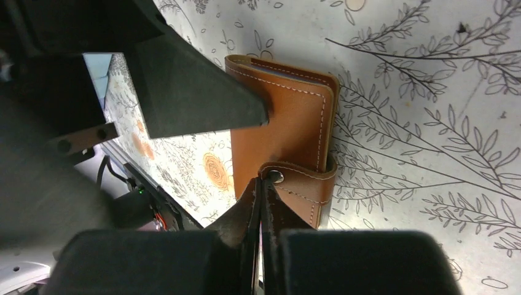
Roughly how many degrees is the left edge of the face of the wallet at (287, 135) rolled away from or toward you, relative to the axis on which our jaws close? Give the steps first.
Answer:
Normal (right, down, forward): [-0.63, 0.39, -0.67]
Line between the fingertips: [1.00, -0.01, -0.02]
Result: away by 38°
